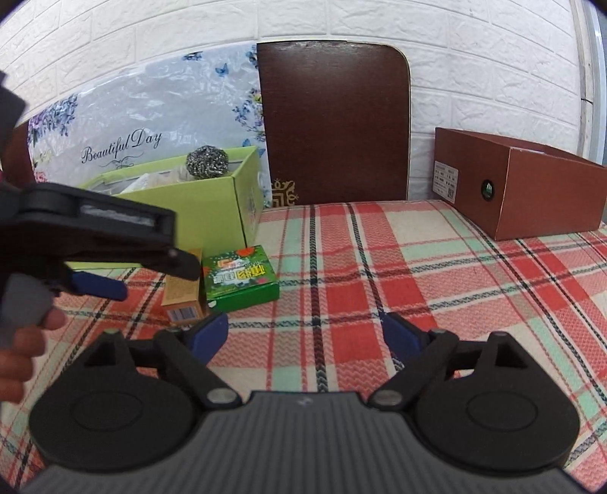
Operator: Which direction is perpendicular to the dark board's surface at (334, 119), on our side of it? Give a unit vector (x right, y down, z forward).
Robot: x=0.03, y=0.45, z=-0.89
